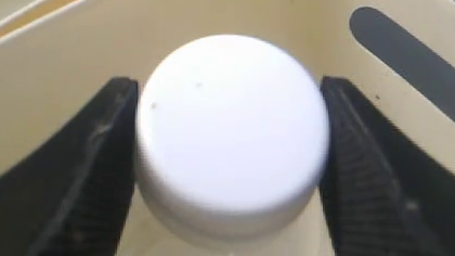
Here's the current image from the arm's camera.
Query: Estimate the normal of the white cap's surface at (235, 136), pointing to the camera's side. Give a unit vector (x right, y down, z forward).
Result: [0.11, -0.46, -0.88]
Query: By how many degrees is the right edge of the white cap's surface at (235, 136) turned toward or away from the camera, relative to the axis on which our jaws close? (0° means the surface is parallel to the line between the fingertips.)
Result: 5° away.
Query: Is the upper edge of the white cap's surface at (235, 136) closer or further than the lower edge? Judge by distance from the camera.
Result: Further.
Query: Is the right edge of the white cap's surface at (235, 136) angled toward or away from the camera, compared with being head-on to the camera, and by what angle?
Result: 8° away.
